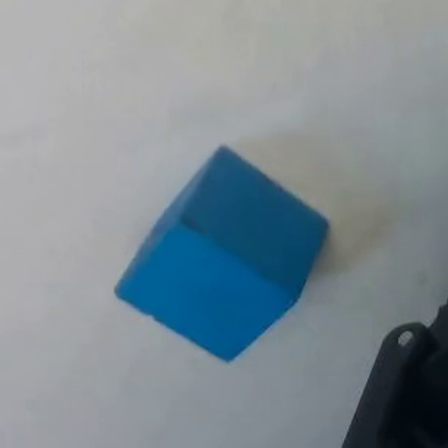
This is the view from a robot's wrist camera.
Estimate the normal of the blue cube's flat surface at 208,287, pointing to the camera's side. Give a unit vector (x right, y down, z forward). [-0.29, 0.58, -0.76]
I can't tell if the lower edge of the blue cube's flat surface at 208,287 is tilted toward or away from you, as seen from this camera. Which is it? away from me
